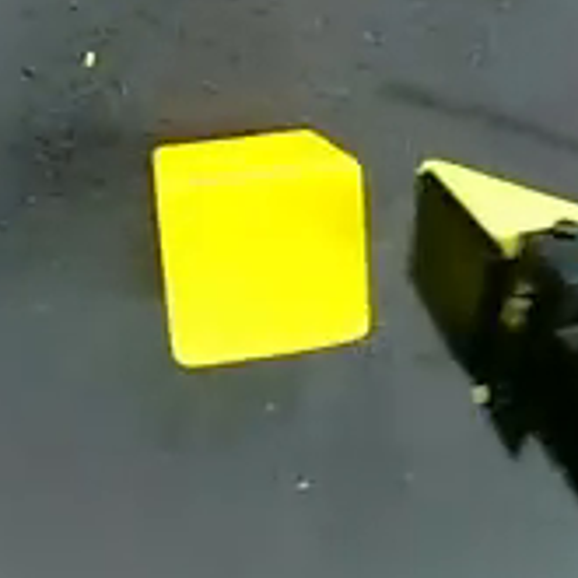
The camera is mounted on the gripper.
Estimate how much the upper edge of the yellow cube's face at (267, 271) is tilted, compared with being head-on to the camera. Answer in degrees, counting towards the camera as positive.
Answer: 25
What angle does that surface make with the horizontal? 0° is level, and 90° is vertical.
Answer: 7 degrees.
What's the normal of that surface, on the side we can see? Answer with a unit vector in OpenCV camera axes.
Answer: [0.13, 0.44, -0.89]
